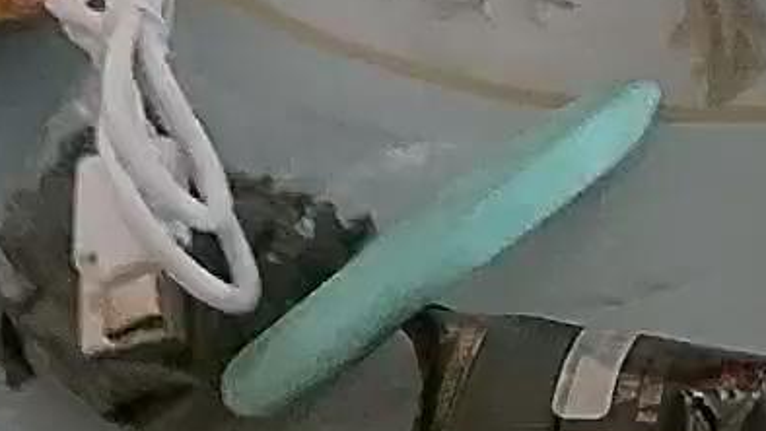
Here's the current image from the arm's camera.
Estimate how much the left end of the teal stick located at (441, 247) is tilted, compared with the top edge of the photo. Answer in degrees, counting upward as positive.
-36
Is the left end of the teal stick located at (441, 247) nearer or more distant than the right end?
nearer
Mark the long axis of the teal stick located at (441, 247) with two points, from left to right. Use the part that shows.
(223, 406) and (659, 89)
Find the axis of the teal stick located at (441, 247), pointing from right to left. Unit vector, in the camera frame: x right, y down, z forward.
x=-0.74, y=0.52, z=-0.43
